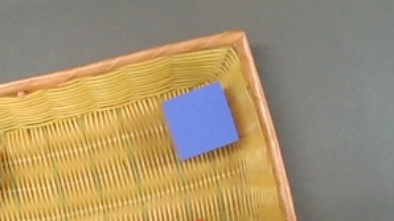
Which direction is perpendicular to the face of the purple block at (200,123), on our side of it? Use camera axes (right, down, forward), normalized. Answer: (0.05, -0.13, -0.99)
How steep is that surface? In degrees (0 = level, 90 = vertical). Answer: 1 degree
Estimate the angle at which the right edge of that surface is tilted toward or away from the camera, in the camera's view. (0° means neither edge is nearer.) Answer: 3 degrees away from the camera
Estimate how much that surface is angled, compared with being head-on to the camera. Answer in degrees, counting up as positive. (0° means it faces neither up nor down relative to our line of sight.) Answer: 6
